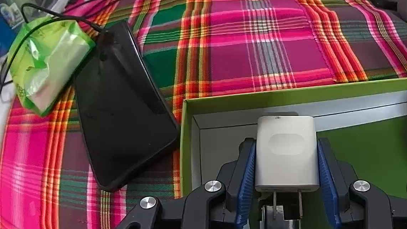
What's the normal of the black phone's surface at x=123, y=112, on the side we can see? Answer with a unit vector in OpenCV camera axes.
[-0.20, -0.46, -0.87]
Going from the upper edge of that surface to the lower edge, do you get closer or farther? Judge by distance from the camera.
closer
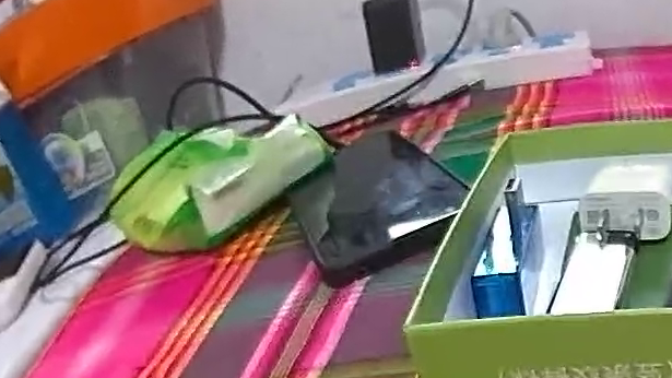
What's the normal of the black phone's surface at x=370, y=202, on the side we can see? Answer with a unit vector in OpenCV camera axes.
[-0.31, -0.89, -0.33]
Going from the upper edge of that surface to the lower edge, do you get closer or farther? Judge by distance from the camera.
closer
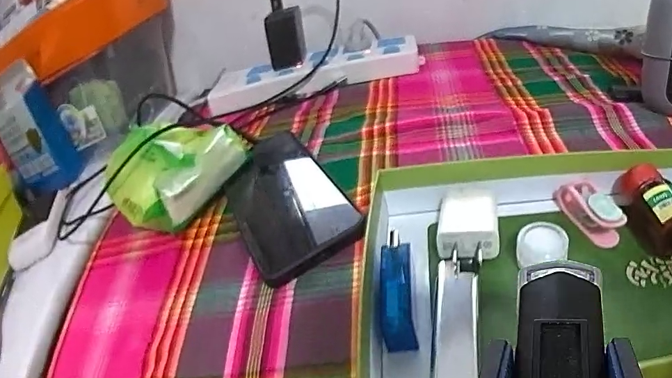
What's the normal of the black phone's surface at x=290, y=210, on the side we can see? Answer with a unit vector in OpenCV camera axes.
[-0.25, -0.79, -0.57]
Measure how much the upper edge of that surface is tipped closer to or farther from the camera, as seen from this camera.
53 degrees farther from the camera
